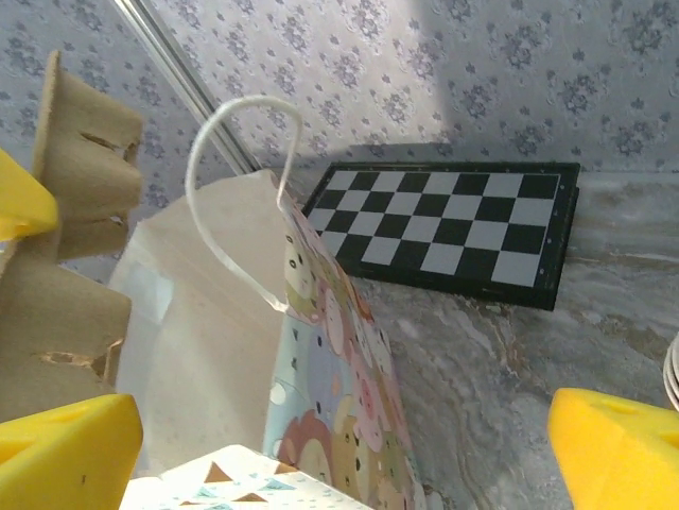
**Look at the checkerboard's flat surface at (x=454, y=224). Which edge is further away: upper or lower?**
upper

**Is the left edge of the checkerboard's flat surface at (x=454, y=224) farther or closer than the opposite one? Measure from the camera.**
farther

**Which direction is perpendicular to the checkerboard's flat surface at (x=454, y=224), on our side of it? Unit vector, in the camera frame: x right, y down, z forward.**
(-0.38, -0.61, -0.70)

